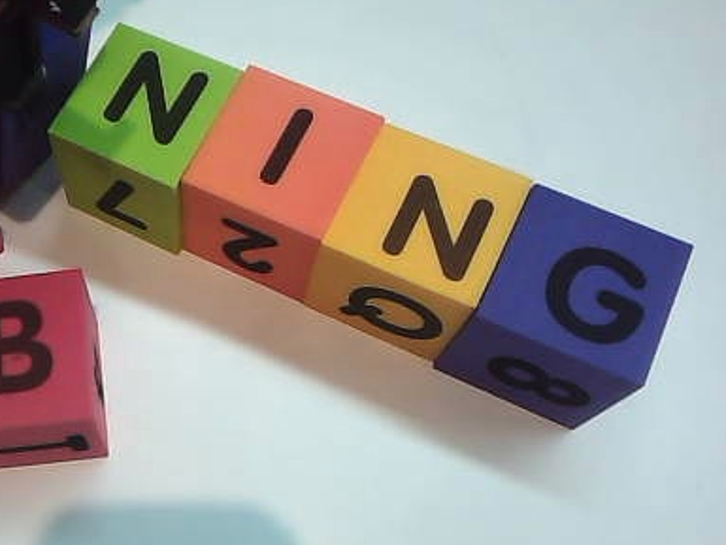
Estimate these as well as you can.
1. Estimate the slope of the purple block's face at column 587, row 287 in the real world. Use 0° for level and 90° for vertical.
0 degrees.
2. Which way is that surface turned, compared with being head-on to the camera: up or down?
Up.
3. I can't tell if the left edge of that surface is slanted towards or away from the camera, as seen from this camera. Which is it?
Towards the camera.
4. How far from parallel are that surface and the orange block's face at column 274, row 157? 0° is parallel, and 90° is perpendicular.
1 degree.
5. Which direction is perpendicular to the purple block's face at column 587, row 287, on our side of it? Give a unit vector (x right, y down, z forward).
(0.16, -0.42, -0.89)
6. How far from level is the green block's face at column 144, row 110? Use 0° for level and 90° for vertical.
0 degrees.
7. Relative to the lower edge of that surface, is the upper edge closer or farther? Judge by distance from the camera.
Farther.
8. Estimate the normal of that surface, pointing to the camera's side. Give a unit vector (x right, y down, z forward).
(0.16, -0.42, -0.89)
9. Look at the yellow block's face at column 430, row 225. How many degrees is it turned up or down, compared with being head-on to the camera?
28 degrees up.
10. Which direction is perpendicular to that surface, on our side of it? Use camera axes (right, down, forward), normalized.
(0.17, -0.41, -0.90)
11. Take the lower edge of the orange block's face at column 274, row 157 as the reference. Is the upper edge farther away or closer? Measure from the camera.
Farther away.
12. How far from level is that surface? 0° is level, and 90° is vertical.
1 degree.
